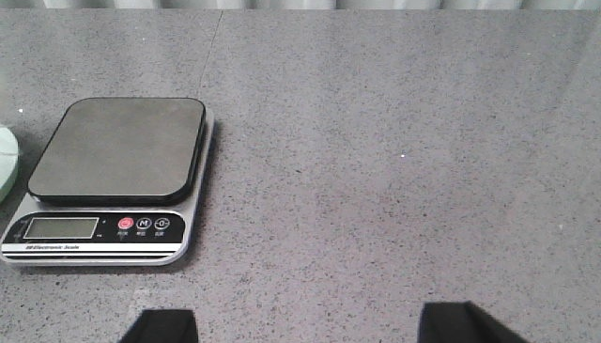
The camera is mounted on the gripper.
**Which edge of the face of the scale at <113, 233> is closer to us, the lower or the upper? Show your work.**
Normal (right, down, forward): (-0.01, -0.66, -0.75)
Result: lower

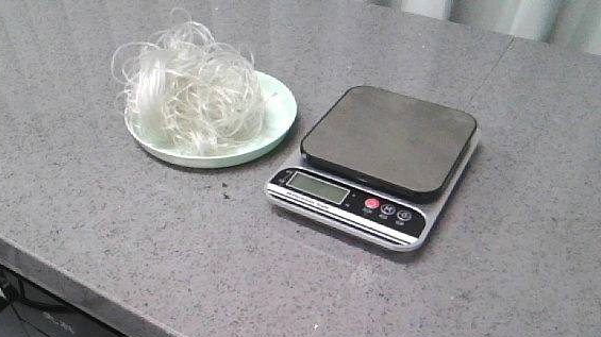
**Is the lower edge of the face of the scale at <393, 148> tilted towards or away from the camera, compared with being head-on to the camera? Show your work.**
Normal (right, down, forward): (0.05, -0.78, -0.62)
Result: towards

